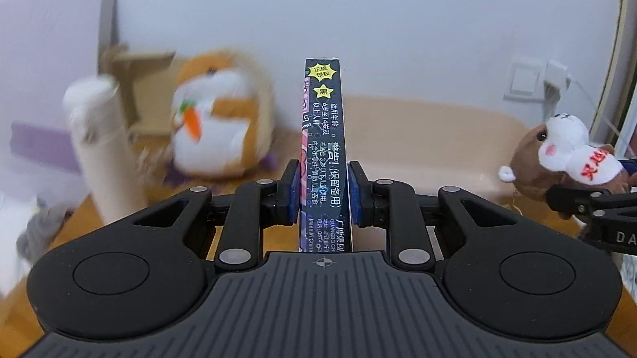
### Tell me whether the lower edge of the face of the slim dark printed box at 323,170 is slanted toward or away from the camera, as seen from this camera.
Toward.

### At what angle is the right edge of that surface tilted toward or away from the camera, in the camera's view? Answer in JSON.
{"direction": "away", "degrees": 3}

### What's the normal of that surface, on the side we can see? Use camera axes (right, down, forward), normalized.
[0.03, -0.48, -0.88]

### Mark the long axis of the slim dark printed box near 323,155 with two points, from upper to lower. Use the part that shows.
320,58 and 326,252

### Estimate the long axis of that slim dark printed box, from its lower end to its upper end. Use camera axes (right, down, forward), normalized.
[-0.02, -0.88, 0.48]

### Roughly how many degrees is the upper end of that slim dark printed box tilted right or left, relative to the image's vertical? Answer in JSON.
{"direction": "left", "degrees": 2}

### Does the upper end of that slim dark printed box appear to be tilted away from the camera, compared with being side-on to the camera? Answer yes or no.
Yes.

